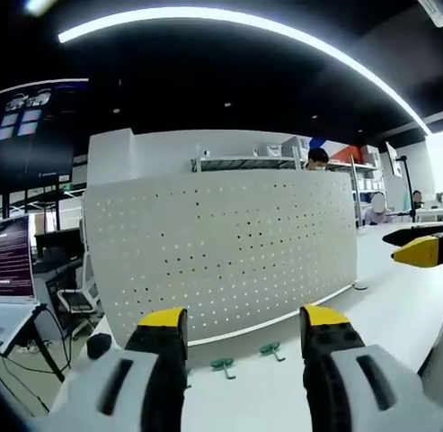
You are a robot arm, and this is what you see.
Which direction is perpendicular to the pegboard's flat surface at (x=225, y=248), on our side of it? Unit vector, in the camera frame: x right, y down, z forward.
(0.24, -0.04, -0.97)
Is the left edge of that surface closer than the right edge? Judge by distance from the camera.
yes
